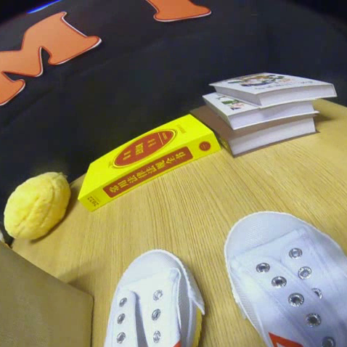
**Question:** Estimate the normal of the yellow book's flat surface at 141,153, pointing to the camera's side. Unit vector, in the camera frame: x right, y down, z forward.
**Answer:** x=-0.45, y=-0.76, z=-0.47

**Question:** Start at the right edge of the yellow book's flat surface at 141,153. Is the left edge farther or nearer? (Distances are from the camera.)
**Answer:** farther

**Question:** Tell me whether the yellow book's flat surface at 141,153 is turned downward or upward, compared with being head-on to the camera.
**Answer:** upward

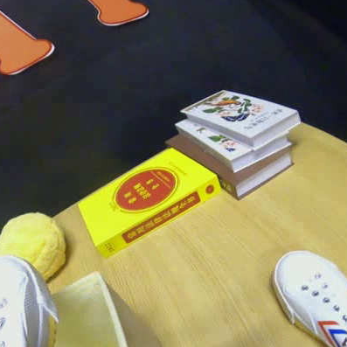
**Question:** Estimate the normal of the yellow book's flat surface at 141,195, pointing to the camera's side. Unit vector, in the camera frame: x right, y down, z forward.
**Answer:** x=-0.35, y=-0.78, z=-0.52

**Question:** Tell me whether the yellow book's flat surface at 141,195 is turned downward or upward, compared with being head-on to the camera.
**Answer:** upward

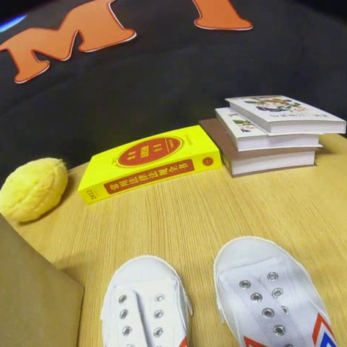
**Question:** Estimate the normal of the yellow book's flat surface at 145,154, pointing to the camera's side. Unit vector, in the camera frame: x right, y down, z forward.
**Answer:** x=-0.27, y=-0.83, z=-0.50

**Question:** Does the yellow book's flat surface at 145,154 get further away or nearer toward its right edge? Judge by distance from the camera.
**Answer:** nearer

